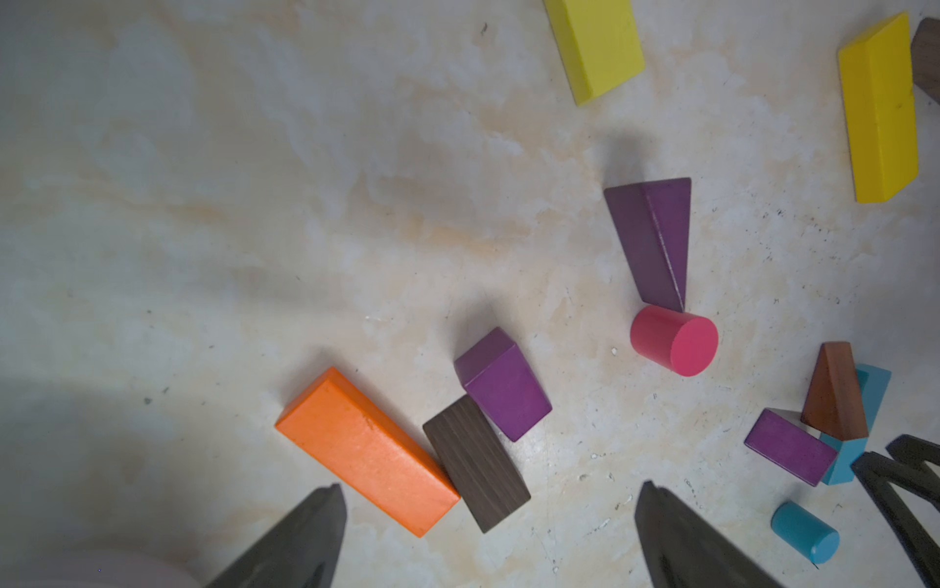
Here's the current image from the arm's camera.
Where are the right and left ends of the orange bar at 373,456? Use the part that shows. 446,521 and 301,392
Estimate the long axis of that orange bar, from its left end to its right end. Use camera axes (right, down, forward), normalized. x=0.59, y=0.74, z=0.31
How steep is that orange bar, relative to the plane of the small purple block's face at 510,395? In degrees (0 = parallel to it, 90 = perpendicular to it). 21°
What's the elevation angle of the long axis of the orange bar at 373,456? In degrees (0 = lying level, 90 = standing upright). 1°
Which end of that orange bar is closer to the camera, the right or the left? left
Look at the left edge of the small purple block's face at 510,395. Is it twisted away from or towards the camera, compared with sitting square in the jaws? towards
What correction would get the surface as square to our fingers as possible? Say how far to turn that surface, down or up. turn it 7° up
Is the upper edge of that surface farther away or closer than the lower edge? closer
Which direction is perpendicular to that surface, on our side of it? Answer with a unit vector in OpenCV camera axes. x=0.42, y=0.46, z=-0.78
